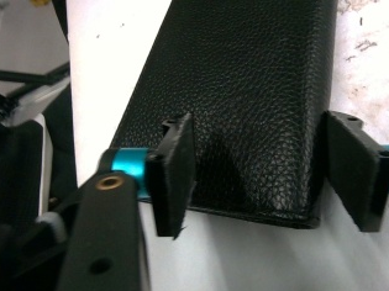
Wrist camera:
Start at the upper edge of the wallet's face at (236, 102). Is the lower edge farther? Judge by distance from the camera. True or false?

false

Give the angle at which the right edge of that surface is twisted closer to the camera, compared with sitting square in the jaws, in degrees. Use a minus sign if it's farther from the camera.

18

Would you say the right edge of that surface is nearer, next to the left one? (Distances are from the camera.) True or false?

true

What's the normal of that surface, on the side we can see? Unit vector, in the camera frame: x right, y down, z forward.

x=-0.44, y=-0.41, z=-0.80

